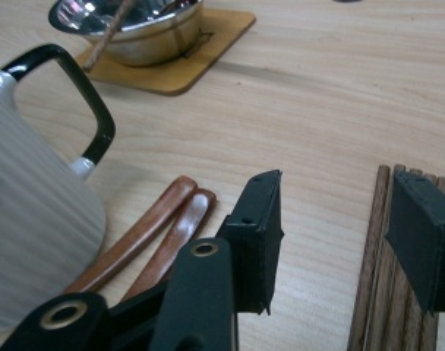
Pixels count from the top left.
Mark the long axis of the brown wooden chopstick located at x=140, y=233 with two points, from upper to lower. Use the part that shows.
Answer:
x=192, y=179 and x=77, y=299
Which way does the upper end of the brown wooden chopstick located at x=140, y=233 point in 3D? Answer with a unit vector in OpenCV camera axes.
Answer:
x=0.61, y=-0.70, z=0.36
